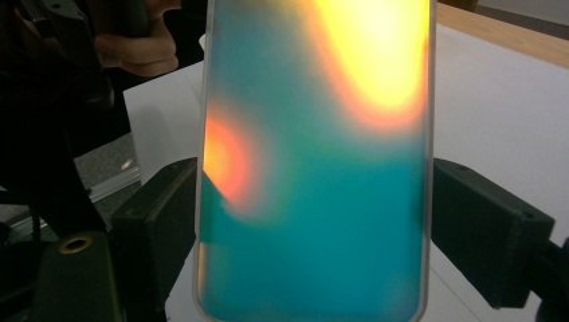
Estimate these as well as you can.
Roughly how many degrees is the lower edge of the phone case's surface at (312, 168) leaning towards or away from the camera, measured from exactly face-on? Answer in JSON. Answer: {"direction": "none", "degrees": 0}
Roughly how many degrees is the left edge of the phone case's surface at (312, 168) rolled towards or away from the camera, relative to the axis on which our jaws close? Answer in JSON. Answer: {"direction": "away", "degrees": 2}
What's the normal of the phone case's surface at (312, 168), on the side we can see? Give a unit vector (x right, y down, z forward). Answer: [-0.03, -0.03, -1.00]
